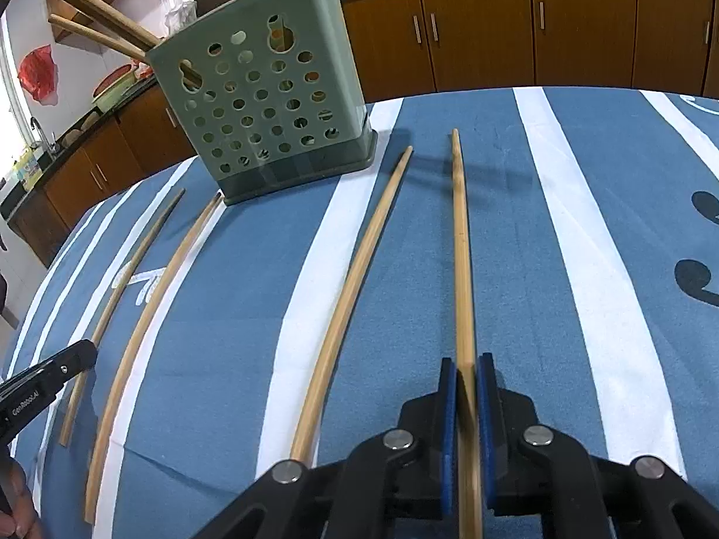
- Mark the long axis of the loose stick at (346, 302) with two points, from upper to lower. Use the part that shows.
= (410, 146) and (298, 462)
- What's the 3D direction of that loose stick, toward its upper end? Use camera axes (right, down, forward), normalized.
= [0.29, -0.76, 0.59]
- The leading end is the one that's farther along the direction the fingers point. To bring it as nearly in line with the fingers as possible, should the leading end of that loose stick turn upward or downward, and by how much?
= Turn it 36 degrees downward
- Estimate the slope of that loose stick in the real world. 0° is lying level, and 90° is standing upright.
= 1 degree
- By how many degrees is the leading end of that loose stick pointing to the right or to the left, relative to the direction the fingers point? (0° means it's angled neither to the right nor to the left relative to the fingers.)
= 8 degrees to the right
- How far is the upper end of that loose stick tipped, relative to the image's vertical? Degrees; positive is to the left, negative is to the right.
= -20
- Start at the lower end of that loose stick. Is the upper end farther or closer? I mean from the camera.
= Farther
